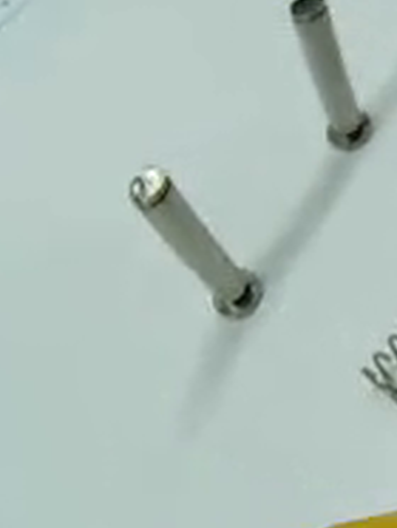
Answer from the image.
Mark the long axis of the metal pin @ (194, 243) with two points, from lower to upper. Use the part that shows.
(252, 309) and (140, 174)

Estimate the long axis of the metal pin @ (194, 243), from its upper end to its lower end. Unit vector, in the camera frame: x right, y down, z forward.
(0.46, 0.49, 0.74)

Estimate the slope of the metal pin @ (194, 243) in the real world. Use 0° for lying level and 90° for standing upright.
89°

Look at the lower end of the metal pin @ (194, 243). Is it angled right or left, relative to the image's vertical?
Right

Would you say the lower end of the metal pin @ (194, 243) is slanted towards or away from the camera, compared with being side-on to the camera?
Away from the camera

